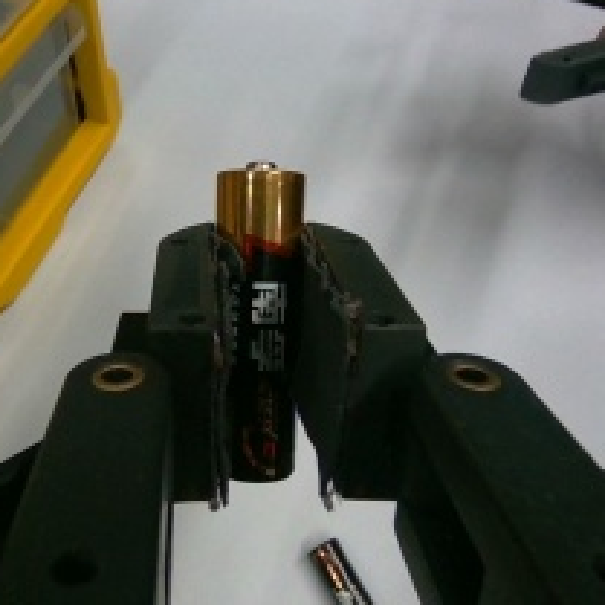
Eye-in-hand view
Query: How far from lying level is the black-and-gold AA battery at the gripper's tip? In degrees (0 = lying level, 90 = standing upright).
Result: 38°
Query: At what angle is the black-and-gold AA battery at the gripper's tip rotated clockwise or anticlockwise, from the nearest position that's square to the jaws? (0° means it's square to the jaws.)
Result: 0°
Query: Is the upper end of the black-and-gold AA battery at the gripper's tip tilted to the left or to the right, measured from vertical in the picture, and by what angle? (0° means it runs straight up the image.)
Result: to the right by 1°
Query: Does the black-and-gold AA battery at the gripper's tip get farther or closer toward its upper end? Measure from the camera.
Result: closer
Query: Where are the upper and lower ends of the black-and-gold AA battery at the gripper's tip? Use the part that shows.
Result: (267, 163) and (261, 482)
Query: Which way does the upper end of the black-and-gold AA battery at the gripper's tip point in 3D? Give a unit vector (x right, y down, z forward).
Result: x=0.03, y=-0.98, z=-0.20
